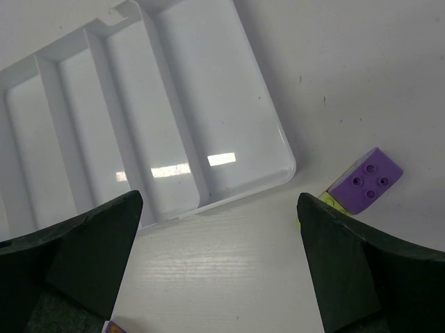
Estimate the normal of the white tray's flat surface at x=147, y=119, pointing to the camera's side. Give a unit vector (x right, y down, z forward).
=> (-0.25, -0.03, -0.97)
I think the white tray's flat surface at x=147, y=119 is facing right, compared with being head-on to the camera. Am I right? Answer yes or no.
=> No
